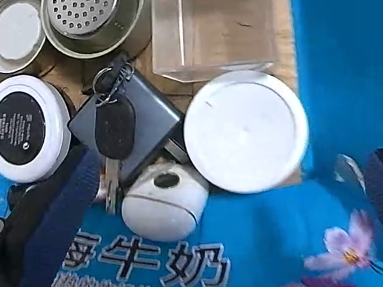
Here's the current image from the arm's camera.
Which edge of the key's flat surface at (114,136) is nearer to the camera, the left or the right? right
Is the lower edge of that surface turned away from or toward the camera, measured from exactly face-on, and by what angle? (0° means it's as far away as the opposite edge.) away by 5°
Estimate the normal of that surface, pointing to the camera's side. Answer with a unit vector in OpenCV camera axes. x=-0.15, y=0.10, z=-0.98
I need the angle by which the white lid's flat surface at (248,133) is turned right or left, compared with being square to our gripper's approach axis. left by 6°
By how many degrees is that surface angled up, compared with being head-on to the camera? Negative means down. 0
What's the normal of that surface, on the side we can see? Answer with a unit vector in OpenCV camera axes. x=-0.19, y=0.03, z=-0.98
